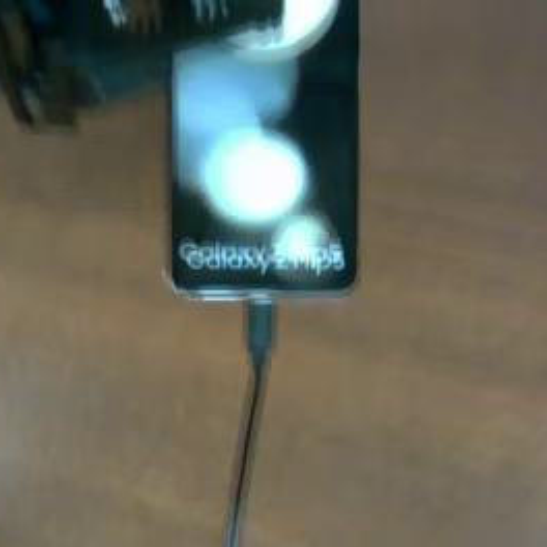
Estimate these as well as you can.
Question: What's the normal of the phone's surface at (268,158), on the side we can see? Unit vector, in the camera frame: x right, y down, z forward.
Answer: x=0.25, y=-0.09, z=-0.96

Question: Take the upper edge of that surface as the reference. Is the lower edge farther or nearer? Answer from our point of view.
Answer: nearer

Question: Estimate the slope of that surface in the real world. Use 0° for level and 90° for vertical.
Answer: 23 deg

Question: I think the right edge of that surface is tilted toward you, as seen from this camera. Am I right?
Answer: no

